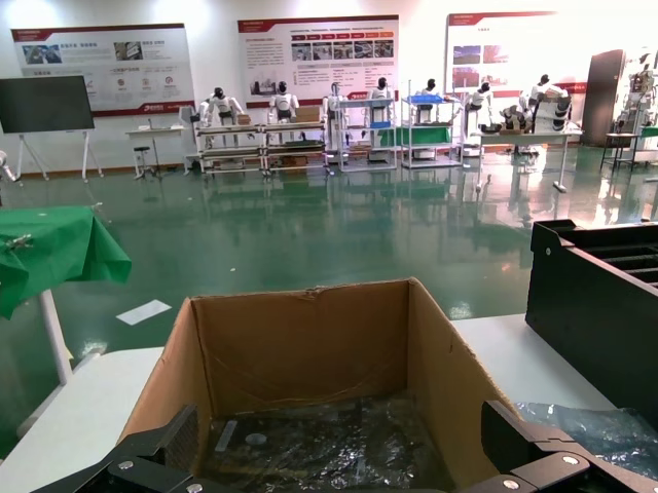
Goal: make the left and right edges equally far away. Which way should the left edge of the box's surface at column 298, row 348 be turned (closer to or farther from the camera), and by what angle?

Turn it farther from the camera by 2°

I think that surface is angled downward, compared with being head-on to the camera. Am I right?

Yep

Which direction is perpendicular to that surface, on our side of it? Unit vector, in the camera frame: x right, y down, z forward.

x=0.09, y=0.28, z=-0.96

